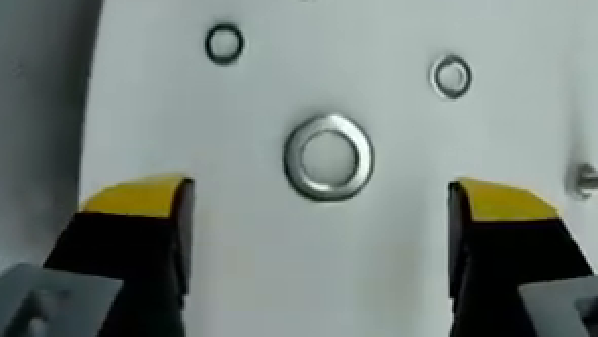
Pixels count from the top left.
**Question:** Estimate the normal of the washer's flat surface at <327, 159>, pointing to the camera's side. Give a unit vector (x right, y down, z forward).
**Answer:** (-0.03, 0.01, -1.00)

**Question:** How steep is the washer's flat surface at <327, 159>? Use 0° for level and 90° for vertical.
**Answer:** 1 degree.

